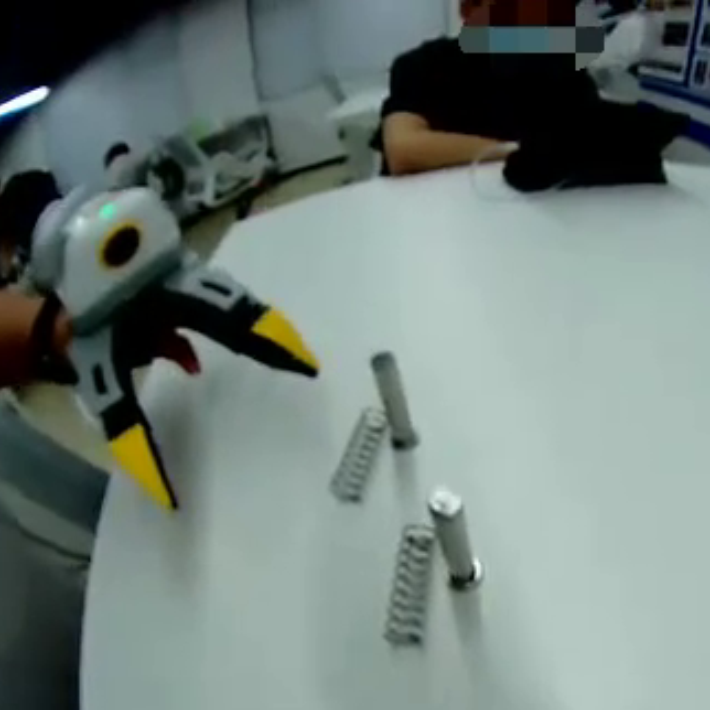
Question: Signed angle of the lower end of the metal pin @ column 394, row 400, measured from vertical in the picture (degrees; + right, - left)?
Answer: 15

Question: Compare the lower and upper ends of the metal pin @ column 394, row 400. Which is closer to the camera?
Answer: upper

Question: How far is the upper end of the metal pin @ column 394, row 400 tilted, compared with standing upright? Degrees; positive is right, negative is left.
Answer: 1

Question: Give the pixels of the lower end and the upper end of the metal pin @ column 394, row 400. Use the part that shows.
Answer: column 407, row 449 and column 382, row 351

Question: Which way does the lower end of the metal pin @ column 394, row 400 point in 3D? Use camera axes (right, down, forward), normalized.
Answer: (0.25, 0.78, 0.57)

